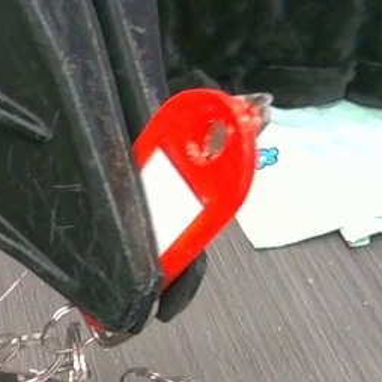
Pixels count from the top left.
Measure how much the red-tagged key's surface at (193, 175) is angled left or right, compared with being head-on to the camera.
41 degrees left.

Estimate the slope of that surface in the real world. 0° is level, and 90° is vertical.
64 degrees.

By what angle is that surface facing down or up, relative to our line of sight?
1 degree down.

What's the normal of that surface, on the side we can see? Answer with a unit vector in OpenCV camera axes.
[-0.65, 0.03, -0.76]

